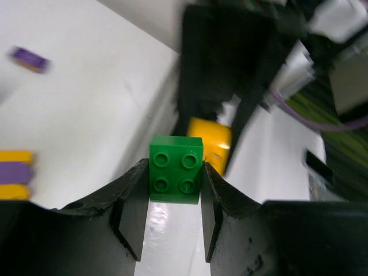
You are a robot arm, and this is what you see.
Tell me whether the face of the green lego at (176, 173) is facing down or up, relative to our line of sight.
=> Down.
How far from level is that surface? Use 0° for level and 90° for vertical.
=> 51°.
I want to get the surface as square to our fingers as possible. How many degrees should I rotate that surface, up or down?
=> Turn it 36° down.
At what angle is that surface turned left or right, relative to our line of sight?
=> 4° left.
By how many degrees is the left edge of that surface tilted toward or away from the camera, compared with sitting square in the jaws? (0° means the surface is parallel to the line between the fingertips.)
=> 2° away from the camera.
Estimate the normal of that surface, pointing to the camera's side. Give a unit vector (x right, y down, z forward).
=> (-0.03, 0.24, -0.97)
